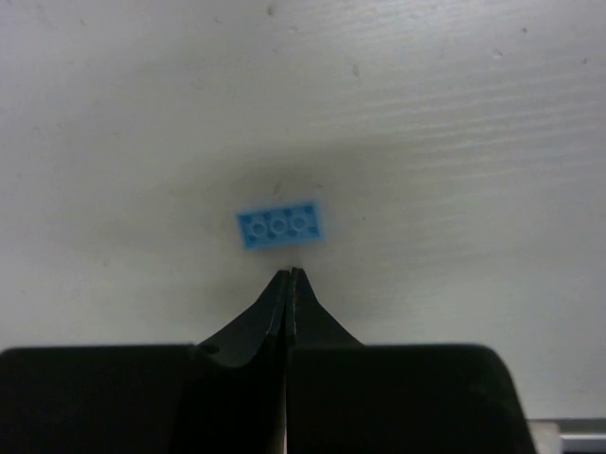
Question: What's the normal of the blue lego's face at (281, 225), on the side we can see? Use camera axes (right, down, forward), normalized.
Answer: [-0.14, 0.33, -0.93]

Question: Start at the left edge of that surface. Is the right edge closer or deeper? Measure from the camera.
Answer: closer

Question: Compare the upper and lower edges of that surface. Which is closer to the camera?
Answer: the upper edge

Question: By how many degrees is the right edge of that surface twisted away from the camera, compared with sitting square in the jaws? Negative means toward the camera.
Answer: -8

